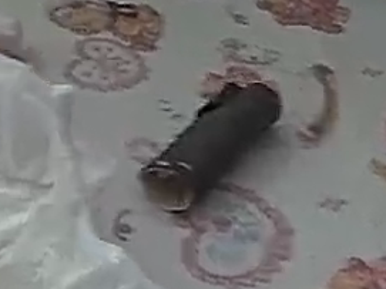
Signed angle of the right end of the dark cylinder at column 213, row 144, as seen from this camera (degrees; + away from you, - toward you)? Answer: 42
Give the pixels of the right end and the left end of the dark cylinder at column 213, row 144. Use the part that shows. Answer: column 272, row 86 and column 154, row 202
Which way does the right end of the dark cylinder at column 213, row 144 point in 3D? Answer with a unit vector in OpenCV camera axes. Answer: x=0.56, y=-0.52, z=0.65
